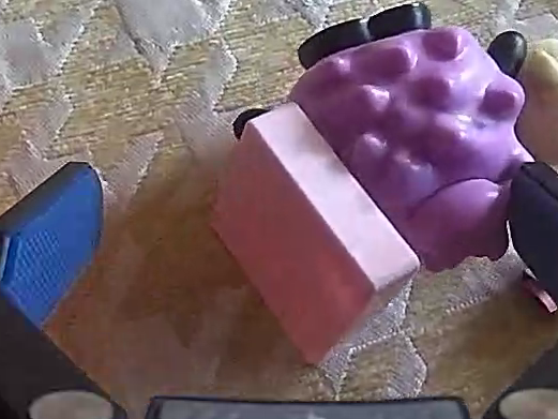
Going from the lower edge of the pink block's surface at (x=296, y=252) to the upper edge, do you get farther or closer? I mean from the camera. Closer
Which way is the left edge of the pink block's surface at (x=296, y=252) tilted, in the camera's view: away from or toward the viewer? Away
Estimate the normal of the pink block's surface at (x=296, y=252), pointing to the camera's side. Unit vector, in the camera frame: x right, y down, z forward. x=-0.76, y=0.39, z=-0.52
